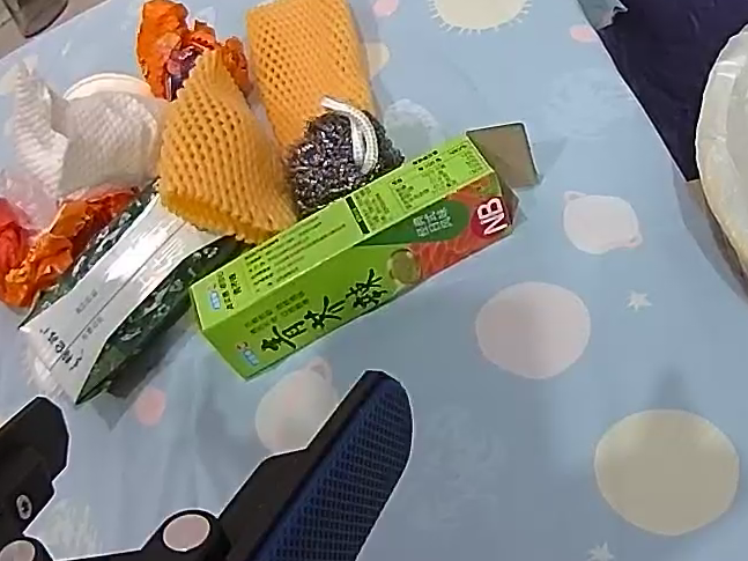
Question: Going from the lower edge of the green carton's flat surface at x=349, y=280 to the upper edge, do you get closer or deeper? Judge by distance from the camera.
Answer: closer

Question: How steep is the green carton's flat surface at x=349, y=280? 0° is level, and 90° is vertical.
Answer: 83 deg

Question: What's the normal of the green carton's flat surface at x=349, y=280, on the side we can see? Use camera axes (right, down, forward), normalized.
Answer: x=0.33, y=0.61, z=-0.72

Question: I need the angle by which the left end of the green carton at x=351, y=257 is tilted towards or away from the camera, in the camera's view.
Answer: 1 deg away from the camera

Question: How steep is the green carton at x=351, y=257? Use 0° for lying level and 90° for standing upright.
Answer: 0 deg

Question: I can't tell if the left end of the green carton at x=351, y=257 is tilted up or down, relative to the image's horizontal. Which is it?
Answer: down

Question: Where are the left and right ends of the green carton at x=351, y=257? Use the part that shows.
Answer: x=206, y=340 and x=500, y=177

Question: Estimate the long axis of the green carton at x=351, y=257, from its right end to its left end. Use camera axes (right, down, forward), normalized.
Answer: x=-0.88, y=0.48, z=0.01

